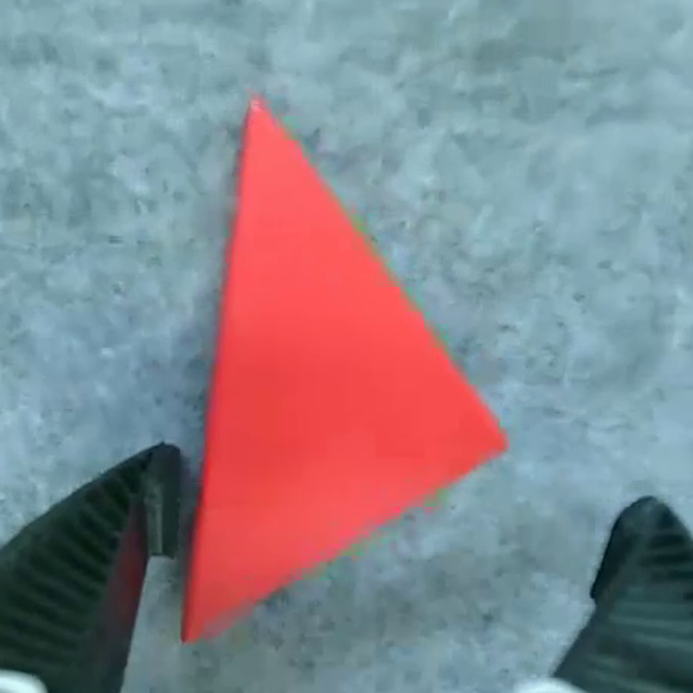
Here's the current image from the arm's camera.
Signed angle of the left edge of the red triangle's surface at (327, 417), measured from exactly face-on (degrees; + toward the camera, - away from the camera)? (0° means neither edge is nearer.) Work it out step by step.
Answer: Normal (right, down, forward): (0.23, 0.26, -0.94)
Result: 13
